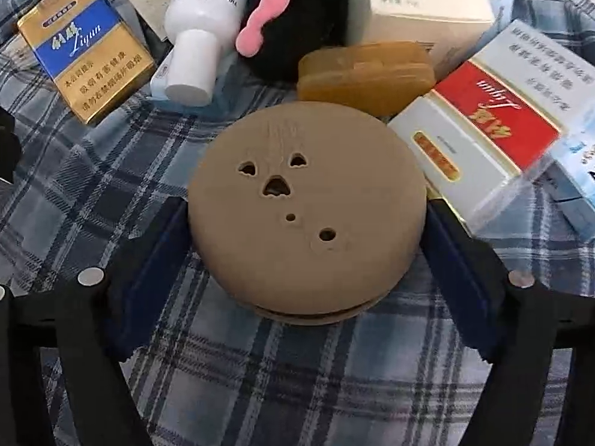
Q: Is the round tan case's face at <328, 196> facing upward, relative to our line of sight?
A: Yes.
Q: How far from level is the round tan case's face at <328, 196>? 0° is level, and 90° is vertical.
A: 8 deg.
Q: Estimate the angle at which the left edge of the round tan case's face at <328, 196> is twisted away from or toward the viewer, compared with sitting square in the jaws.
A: 6 deg away.
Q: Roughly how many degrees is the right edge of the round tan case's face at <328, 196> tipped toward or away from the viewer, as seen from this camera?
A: 3 deg toward.
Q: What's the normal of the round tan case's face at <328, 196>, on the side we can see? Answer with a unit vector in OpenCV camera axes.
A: (-0.10, -0.51, -0.85)
